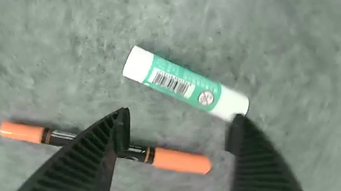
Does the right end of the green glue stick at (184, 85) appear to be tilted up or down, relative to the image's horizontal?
down
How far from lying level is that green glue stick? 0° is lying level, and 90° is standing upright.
1°
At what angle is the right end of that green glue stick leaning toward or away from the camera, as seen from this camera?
away by 19°
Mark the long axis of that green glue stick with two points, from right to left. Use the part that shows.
(245, 114) and (127, 58)
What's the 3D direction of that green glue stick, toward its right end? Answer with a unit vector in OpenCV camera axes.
(0.88, 0.40, 0.28)
